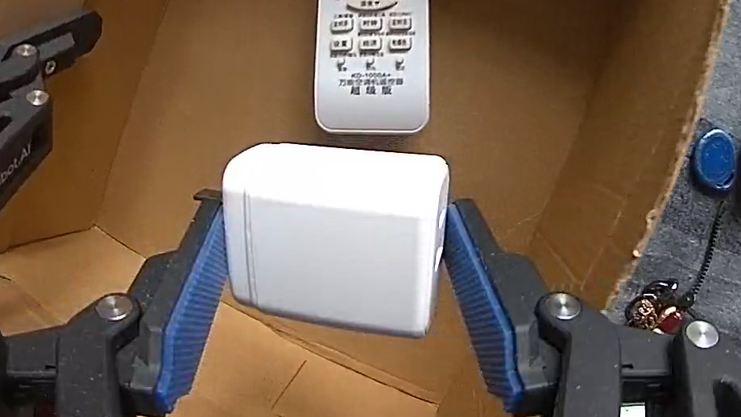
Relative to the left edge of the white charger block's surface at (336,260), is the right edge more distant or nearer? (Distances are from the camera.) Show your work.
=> Normal (right, down, forward): (-0.14, 0.25, -0.96)
Result: Nearer.
